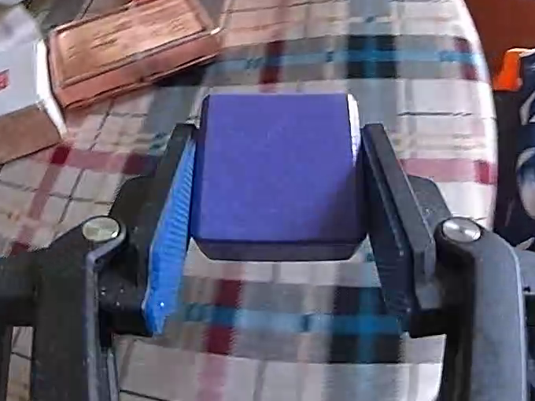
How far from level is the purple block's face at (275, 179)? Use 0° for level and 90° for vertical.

10 degrees.

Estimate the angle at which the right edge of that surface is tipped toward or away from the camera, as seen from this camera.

1 degree toward the camera.

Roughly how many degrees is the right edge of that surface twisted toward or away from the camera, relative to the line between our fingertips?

2 degrees toward the camera.

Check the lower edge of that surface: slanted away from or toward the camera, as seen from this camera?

Toward the camera.

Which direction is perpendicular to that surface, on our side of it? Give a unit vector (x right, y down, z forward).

x=-0.04, y=-0.31, z=-0.95

